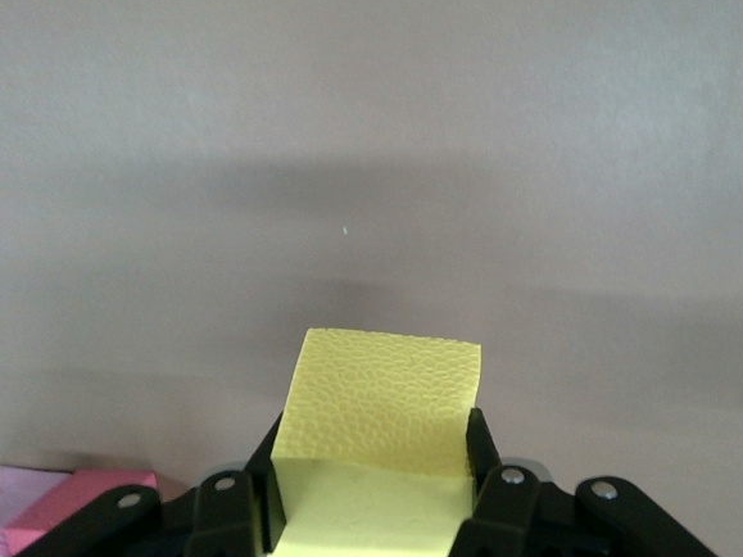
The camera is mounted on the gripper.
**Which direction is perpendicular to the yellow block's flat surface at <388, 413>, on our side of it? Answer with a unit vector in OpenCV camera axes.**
[0.05, -0.86, -0.51]

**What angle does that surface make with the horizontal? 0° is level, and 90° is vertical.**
75 deg

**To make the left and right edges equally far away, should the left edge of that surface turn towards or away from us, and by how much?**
Turn it away from us by 5 deg

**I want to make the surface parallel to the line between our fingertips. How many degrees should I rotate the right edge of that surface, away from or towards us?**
Turn it towards us by 6 deg

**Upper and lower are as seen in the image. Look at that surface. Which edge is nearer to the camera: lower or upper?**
Lower

